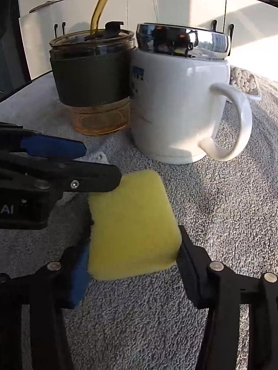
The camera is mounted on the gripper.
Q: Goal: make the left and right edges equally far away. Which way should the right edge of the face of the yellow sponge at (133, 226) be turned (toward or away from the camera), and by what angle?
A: Turn it away from the camera by 5 deg
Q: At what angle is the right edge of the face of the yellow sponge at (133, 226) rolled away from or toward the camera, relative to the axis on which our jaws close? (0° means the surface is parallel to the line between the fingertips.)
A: Toward by 5 deg
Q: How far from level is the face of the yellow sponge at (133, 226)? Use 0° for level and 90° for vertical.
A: 4 deg
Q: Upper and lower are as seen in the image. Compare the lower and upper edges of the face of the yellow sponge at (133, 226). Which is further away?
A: Upper
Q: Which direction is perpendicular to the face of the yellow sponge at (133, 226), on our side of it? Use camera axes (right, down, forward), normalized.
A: x=-0.06, y=-0.65, z=-0.75
